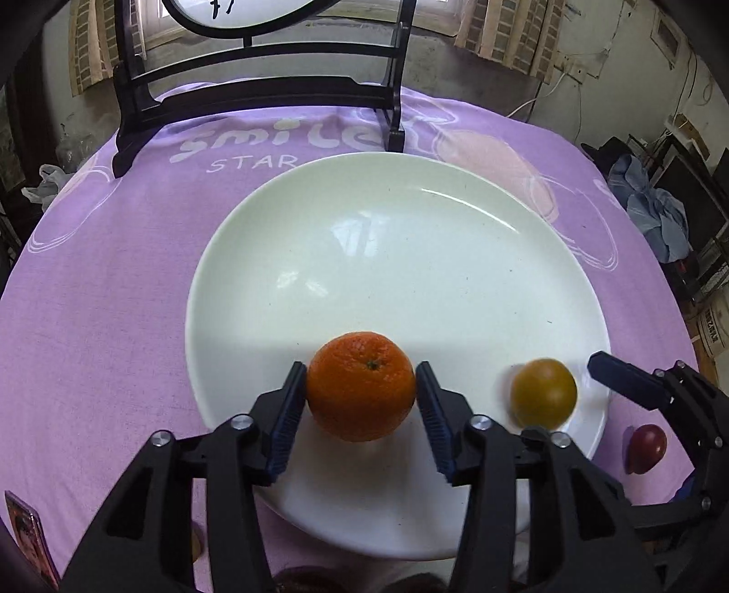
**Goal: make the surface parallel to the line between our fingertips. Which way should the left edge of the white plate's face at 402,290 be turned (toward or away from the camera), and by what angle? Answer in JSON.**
{"turn": "away", "degrees": 6}

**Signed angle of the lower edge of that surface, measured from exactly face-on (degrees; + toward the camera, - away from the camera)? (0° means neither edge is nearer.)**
33

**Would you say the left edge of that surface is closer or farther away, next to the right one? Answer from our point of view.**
closer

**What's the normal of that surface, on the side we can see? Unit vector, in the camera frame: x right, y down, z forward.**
[0.13, -0.51, -0.85]

